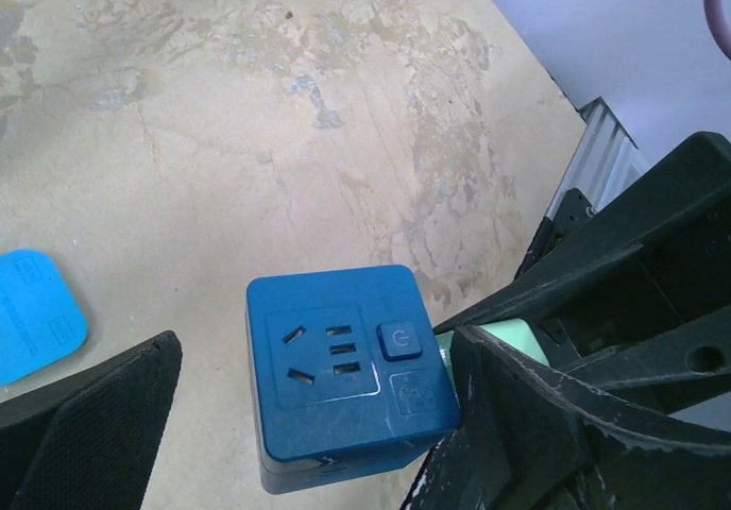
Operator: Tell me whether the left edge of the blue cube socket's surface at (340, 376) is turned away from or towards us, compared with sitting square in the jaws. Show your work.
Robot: Normal (right, down, forward): [0.23, -0.56, -0.80]
Line between the fingertips: [1.00, 0.01, 0.05]
Result: Towards us.
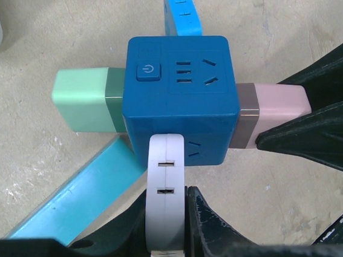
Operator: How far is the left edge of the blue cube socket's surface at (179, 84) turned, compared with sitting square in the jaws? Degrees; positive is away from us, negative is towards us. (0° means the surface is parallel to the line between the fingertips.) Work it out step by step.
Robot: Normal (right, down, forward): [-0.04, -0.52, -0.85]
Line between the fingertips: [1.00, 0.01, -0.05]
Result: 0
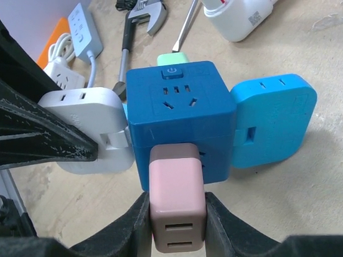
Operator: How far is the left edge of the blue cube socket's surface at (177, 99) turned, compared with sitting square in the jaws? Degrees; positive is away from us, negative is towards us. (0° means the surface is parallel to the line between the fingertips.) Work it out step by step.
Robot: Normal (right, down, forward): [-0.09, -0.70, -0.71]
Line between the fingertips: [1.00, 0.00, -0.04]
Result: 4
